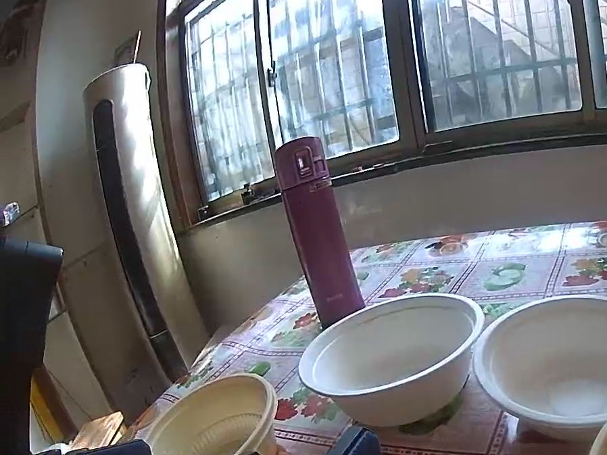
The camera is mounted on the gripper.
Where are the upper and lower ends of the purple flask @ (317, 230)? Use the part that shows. (296, 138) and (344, 320)
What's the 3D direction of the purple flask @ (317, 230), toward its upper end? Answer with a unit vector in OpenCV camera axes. [-0.29, -0.94, -0.17]
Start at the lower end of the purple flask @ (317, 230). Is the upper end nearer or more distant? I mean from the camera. Nearer.
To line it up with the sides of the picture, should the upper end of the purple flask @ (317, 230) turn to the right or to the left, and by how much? Turn it to the right by 15 deg.
